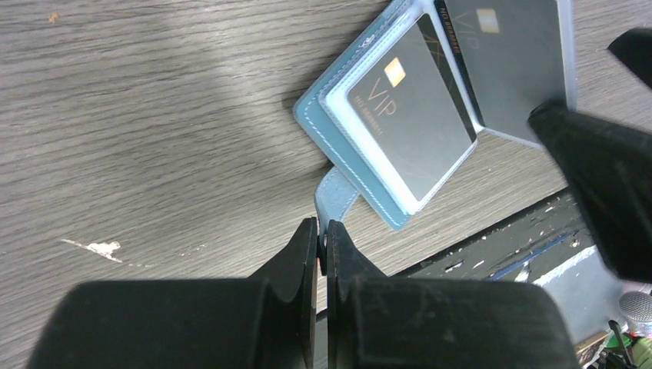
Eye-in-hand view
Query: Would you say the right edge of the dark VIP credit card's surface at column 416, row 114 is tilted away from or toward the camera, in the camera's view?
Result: Away.
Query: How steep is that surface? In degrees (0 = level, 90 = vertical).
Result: 5°.
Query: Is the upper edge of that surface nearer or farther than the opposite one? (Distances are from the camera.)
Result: Nearer.
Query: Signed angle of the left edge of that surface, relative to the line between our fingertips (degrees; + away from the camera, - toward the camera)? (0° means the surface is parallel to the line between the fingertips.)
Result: -29
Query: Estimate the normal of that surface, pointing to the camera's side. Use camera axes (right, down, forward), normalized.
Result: x=0.49, y=0.34, z=-0.81
